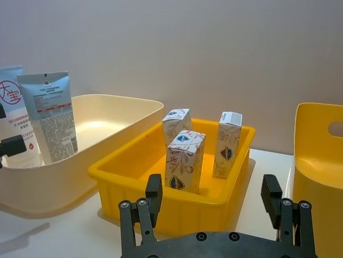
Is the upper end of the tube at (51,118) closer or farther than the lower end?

Closer

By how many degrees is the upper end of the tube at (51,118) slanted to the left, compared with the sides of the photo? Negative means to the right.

14

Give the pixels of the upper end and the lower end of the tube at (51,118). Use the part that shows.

(40,73) and (62,160)

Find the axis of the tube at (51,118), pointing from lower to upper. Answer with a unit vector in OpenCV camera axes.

[-0.03, -0.92, -0.40]

